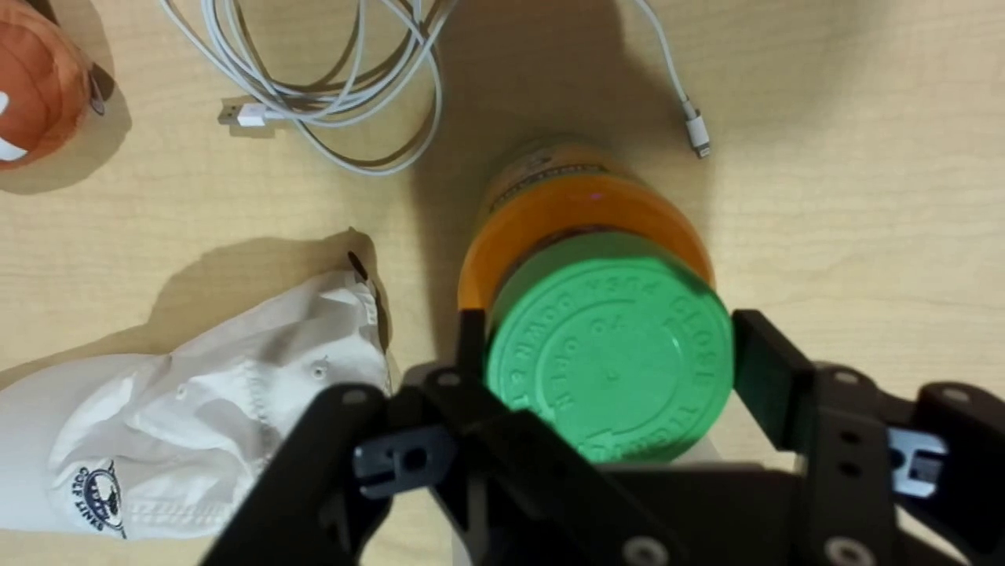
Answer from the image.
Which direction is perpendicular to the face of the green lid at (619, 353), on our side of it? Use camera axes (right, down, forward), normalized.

x=-0.03, y=0.25, z=-0.97

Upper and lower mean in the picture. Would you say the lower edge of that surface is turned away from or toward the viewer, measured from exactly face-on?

Away

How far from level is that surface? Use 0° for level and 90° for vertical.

6°

